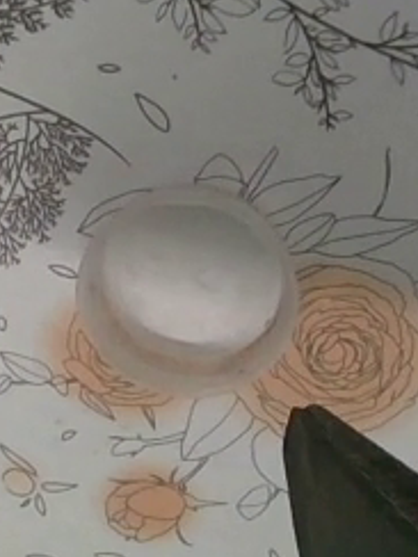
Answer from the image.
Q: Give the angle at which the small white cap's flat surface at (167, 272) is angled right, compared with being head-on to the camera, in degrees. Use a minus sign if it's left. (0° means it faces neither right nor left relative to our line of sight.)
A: -20
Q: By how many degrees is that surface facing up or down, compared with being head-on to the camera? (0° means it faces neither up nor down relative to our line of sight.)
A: down by 15 degrees
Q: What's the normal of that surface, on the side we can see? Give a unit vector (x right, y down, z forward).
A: [-0.30, 0.25, -0.92]
